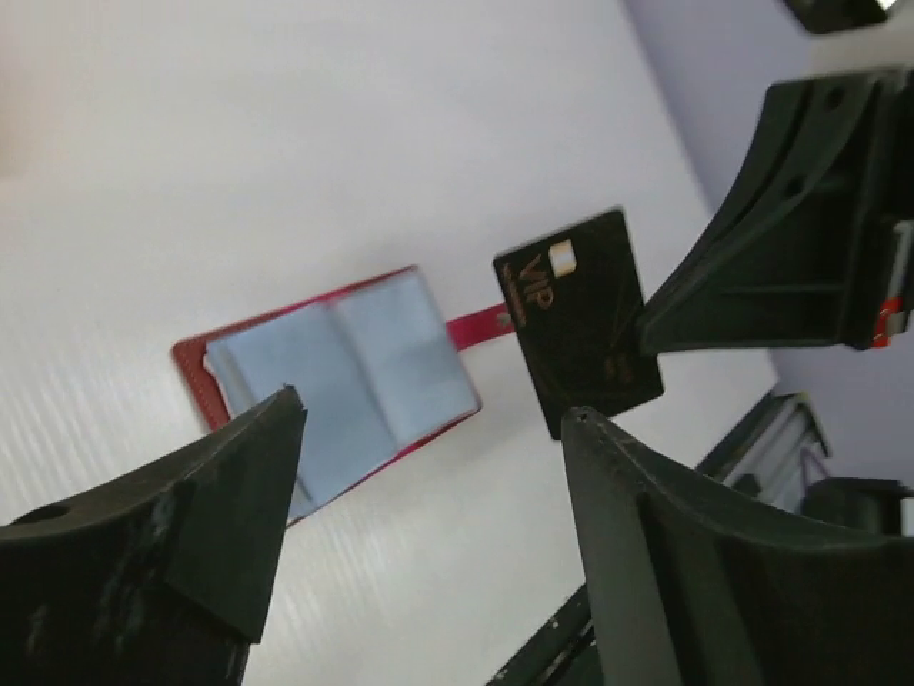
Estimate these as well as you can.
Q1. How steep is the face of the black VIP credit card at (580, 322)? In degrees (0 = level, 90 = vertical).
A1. 47 degrees.

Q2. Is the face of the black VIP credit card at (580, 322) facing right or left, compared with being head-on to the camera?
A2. Right.

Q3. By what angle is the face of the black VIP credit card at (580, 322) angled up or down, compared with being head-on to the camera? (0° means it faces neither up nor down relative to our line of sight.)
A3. 18 degrees down.

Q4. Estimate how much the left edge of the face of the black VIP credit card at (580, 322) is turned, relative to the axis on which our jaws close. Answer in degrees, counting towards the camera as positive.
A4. 7

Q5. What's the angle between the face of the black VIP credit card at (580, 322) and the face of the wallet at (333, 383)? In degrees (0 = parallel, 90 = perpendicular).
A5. 48 degrees.

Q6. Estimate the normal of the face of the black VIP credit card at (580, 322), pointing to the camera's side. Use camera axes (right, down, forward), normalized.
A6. [0.11, 0.32, -0.94]

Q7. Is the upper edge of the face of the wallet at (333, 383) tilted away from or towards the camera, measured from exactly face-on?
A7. Away from the camera.

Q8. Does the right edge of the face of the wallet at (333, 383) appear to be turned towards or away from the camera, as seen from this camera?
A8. Away from the camera.

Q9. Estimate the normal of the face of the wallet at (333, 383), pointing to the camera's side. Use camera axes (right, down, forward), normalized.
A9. [0.59, -0.31, -0.75]

